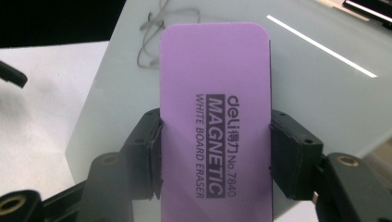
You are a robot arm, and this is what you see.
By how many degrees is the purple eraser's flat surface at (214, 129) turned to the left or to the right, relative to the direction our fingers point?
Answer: 6 deg to the left
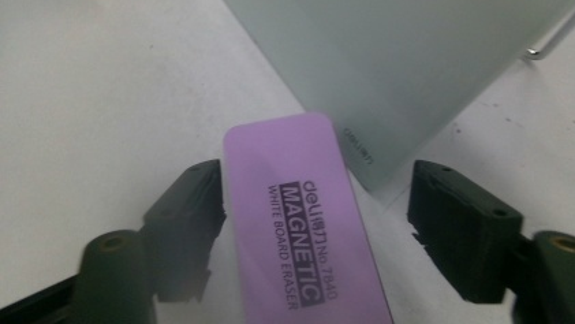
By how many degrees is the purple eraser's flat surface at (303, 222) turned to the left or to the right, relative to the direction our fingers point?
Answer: 2 deg to the left
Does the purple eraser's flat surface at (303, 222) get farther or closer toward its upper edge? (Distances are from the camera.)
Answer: farther
